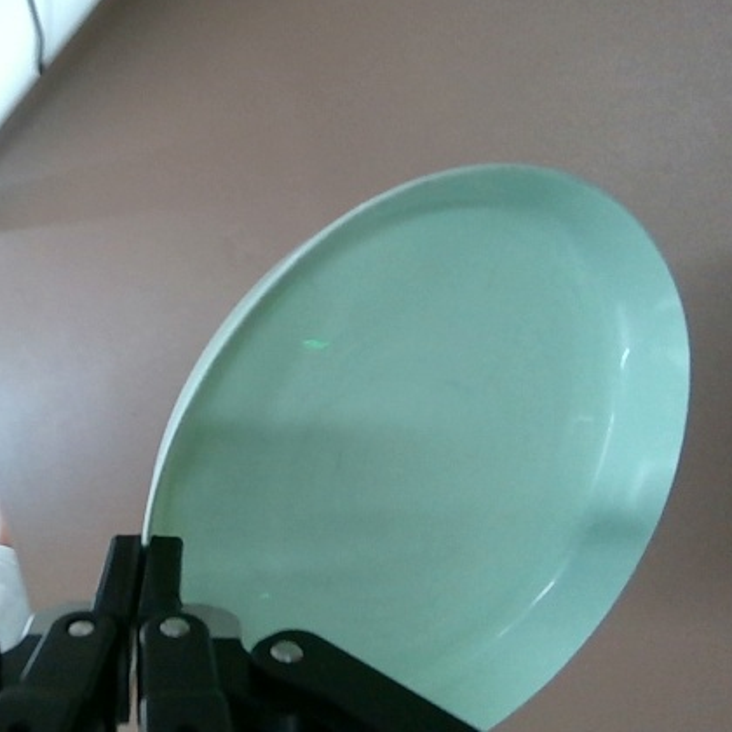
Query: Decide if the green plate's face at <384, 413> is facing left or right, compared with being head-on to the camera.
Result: Right
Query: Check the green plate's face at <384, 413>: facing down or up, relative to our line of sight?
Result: Down
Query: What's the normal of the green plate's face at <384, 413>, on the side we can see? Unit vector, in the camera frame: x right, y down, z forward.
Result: (0.46, 0.32, -0.83)
